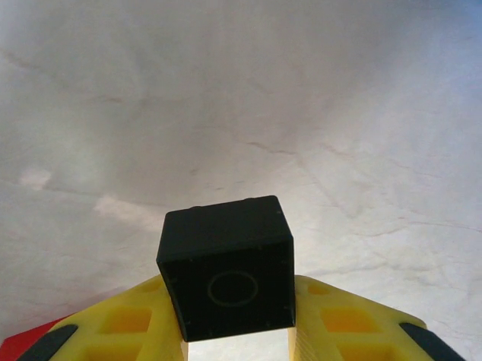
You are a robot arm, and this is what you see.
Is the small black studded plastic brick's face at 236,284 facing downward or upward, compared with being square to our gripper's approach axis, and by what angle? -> upward by 4 deg
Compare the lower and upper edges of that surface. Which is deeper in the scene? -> the lower edge
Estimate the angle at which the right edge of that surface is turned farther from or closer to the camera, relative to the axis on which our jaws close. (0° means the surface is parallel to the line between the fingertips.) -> farther from the camera by 4 deg
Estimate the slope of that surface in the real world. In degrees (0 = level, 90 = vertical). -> 8 deg
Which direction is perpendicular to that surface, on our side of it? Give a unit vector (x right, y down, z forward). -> [0.09, 0.37, -0.92]
